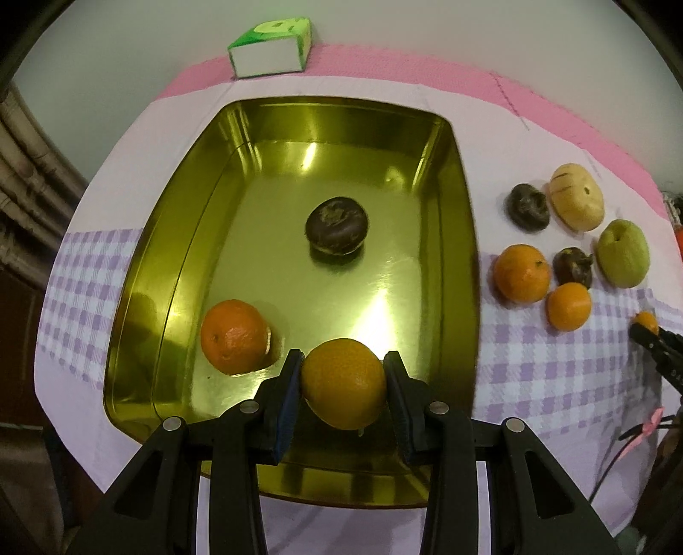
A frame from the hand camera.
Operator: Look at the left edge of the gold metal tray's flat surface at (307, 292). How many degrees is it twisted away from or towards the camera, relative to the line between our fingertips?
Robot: 1° towards
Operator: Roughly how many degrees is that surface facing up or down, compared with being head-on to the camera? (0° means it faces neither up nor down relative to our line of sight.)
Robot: 18° up
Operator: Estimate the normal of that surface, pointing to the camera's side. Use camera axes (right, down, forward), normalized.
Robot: x=0.03, y=-0.36, z=-0.93
